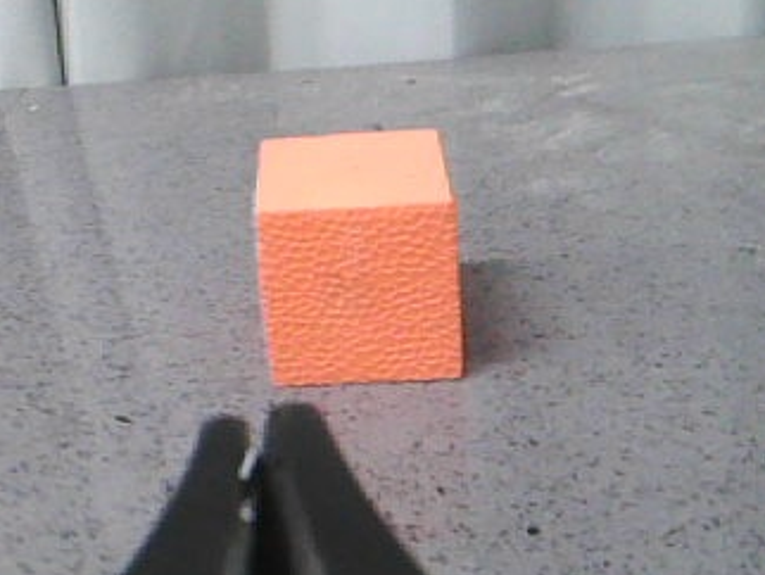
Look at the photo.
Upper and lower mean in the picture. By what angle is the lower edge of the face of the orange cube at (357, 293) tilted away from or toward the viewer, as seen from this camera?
away by 28°
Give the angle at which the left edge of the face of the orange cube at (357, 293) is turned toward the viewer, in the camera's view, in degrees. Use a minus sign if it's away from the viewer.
1
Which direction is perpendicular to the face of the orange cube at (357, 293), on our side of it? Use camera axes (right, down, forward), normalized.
x=0.04, y=0.46, z=-0.88
